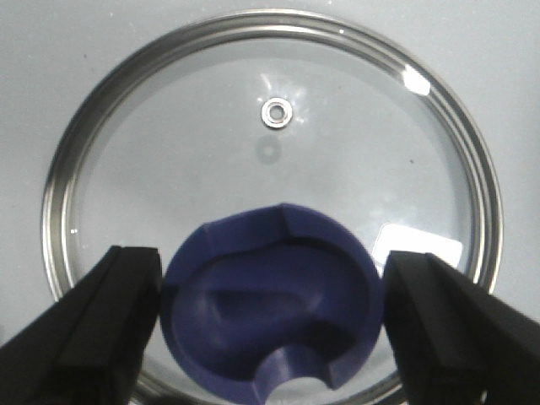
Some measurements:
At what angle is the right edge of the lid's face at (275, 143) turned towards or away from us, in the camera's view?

1° away from us

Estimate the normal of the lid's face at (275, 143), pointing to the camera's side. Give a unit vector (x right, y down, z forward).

(0.00, 0.24, -0.97)

